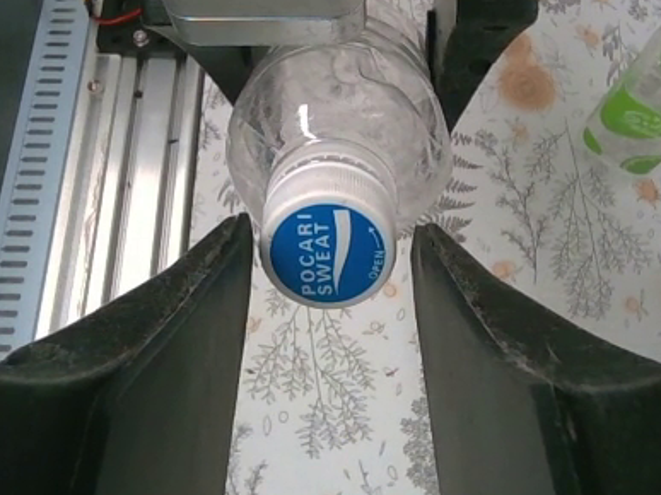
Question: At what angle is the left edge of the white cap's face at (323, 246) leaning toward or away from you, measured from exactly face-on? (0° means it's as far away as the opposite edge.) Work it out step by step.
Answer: Normal (right, down, forward): x=-0.01, y=0.51, z=-0.86
Result: away by 2 degrees

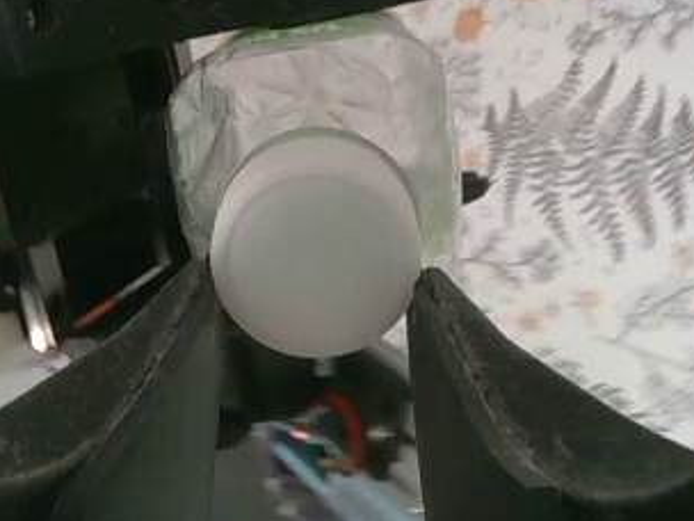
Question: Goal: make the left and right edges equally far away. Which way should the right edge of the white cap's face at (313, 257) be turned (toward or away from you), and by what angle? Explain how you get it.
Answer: Normal (right, down, forward): x=0.04, y=0.37, z=-0.93
Result: turn it toward me by 1 degree

